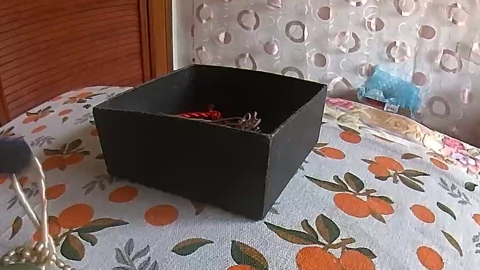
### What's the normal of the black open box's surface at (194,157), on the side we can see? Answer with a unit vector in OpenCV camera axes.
(-0.44, 0.37, -0.82)

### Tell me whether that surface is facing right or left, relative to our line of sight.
left

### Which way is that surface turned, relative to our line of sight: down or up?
down

